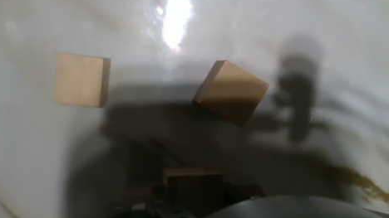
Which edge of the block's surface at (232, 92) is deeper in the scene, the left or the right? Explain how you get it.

Normal (right, down, forward): x=0.09, y=0.15, z=-0.98
Result: The right edge

